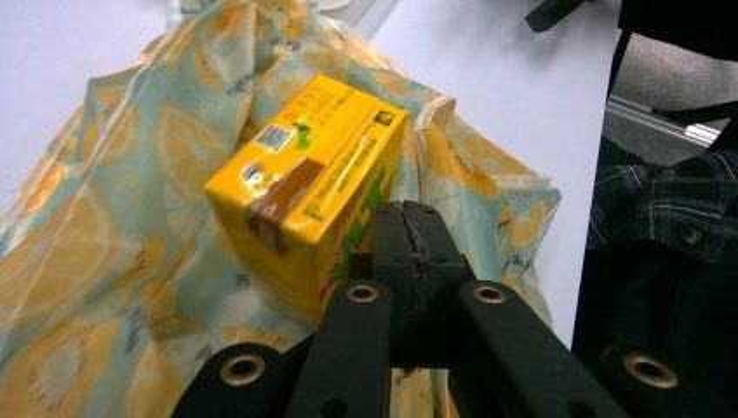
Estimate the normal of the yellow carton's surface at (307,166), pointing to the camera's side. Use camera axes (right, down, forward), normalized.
(0.12, -0.53, -0.84)
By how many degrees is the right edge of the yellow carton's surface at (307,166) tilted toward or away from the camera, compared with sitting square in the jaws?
Away by 7 degrees
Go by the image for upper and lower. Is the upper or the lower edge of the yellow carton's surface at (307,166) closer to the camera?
Lower
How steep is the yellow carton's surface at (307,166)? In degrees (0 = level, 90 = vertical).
3 degrees
